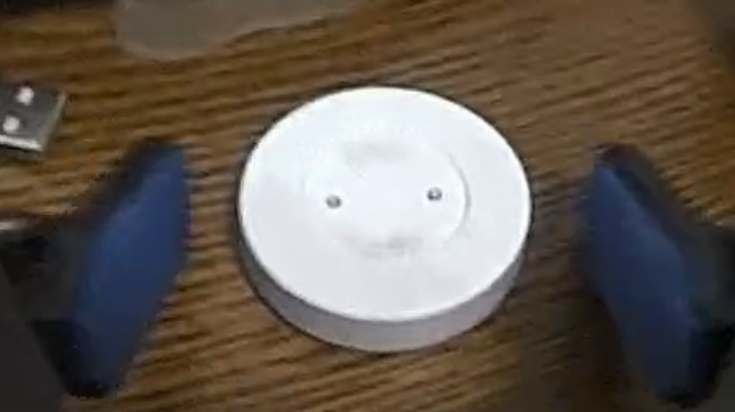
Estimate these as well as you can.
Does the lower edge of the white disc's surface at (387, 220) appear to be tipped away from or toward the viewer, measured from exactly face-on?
toward the viewer
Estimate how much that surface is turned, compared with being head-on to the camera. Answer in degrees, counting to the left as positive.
-3
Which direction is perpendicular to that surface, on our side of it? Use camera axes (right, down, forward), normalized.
[0.03, -0.57, -0.82]
